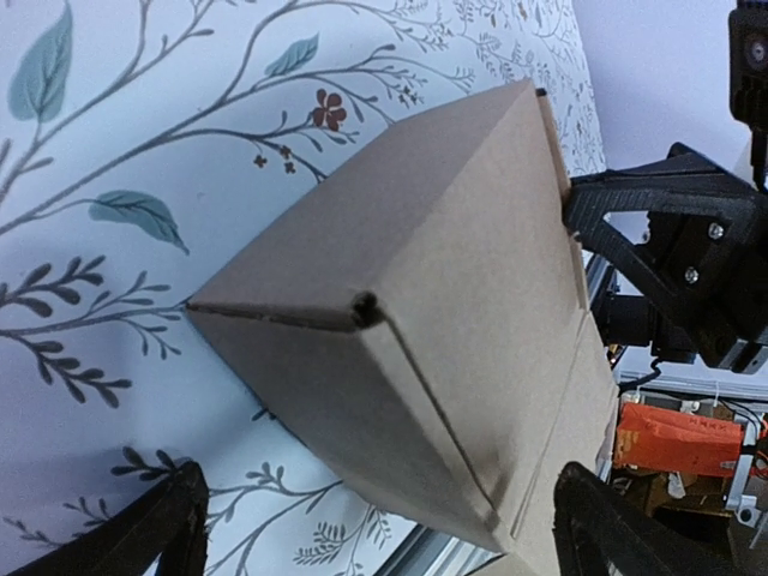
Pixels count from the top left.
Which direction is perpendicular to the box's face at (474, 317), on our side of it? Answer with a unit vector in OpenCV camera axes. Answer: x=0.77, y=-0.04, z=-0.64
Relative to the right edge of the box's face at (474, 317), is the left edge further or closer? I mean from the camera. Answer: Closer
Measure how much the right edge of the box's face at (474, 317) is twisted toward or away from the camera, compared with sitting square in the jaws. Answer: 50° away
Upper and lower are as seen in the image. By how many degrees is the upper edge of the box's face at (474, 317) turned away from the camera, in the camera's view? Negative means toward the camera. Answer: 0
